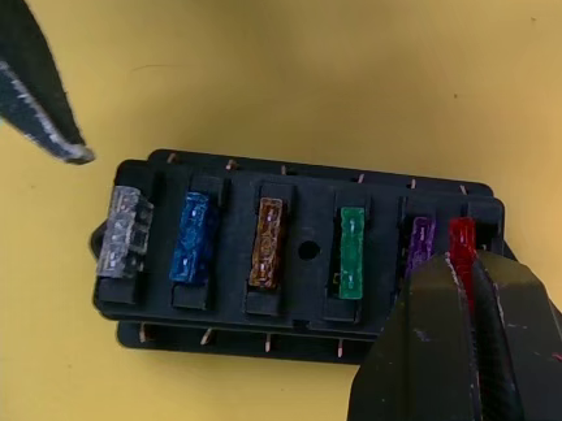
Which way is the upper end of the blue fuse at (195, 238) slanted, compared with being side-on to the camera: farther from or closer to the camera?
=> Farther
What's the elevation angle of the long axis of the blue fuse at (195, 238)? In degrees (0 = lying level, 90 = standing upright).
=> 2°
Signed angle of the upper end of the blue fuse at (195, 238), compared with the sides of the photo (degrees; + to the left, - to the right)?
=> -10
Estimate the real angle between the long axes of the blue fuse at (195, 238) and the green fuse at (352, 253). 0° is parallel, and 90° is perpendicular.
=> 5°
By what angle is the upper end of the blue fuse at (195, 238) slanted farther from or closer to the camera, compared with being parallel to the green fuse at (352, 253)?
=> 2° farther
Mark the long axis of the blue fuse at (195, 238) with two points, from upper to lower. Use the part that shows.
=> (202, 193) and (187, 284)
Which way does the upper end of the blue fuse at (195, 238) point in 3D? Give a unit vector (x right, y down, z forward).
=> [0.13, -0.97, 0.22]
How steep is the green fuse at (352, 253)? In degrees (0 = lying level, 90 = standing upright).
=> 1°
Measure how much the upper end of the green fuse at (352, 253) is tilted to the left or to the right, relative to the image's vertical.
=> 1° right
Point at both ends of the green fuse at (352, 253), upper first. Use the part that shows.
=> (353, 208) and (351, 299)
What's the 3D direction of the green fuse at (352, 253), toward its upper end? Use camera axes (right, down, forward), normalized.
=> [0.05, -0.98, 0.19]
